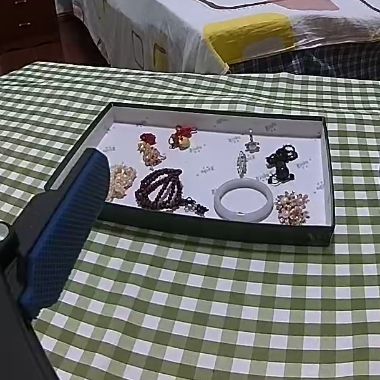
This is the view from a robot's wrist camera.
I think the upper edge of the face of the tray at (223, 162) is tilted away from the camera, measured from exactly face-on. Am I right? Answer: yes
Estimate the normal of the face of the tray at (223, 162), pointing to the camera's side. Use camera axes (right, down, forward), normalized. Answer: (-0.08, -0.73, -0.68)
